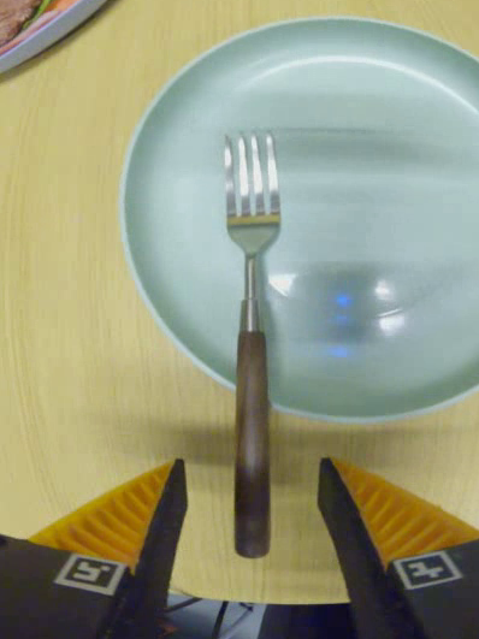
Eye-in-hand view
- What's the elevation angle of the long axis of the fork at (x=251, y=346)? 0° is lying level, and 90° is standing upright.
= 16°.
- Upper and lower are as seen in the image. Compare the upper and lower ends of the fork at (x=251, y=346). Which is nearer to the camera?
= Lower.
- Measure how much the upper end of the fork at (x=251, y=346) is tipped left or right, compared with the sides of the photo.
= 0°.
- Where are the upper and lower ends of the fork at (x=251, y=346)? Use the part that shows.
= (x=254, y=131) and (x=251, y=557)
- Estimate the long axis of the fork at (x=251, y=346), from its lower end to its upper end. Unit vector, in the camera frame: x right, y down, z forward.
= (0.02, -0.97, 0.24)
